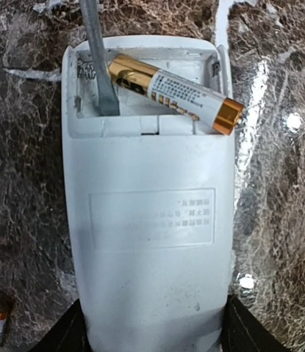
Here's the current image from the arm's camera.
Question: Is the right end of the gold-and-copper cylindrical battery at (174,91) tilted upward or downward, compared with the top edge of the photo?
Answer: down

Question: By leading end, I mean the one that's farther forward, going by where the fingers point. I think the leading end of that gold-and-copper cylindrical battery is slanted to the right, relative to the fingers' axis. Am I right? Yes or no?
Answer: no

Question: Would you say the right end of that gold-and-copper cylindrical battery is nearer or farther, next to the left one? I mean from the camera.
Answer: nearer

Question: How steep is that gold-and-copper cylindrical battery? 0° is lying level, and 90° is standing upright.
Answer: 11°

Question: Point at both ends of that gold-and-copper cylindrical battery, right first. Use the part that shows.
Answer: (237,123) and (109,65)

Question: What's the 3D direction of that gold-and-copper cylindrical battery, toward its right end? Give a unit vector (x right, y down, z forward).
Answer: (0.87, 0.47, -0.15)

